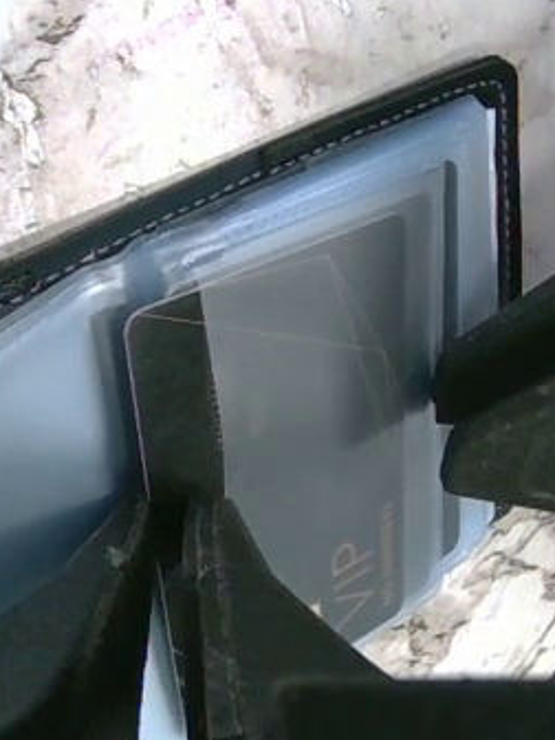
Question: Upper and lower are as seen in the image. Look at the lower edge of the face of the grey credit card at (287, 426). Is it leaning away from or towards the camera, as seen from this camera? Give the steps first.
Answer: Normal (right, down, forward): x=0.67, y=0.24, z=-0.70
Result: away

